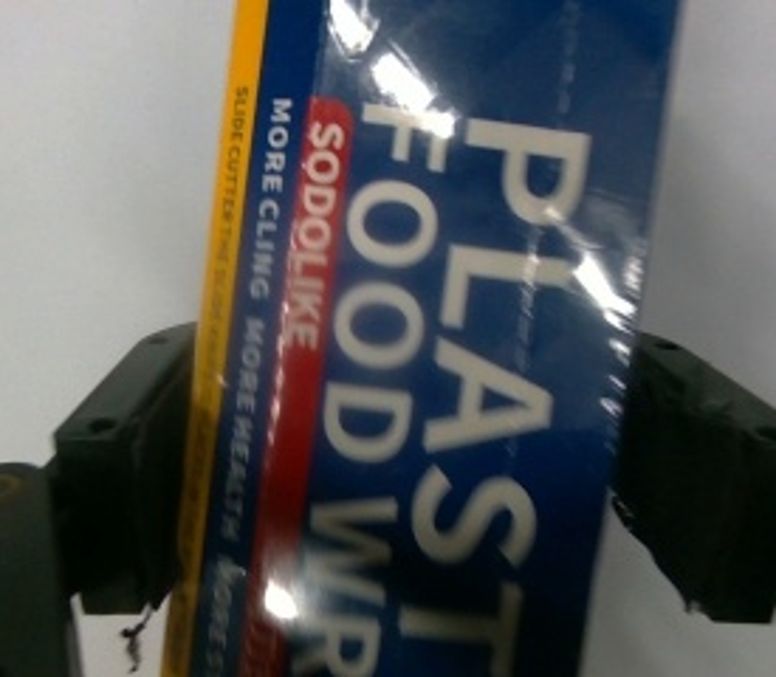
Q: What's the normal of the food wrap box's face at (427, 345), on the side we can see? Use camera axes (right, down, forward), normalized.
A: x=-0.06, y=0.03, z=-1.00
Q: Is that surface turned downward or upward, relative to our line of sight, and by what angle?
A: 2° downward.
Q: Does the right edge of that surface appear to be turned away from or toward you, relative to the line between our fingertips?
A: Toward me.
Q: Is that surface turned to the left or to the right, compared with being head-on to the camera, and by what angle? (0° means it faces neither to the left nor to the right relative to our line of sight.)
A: 0°.
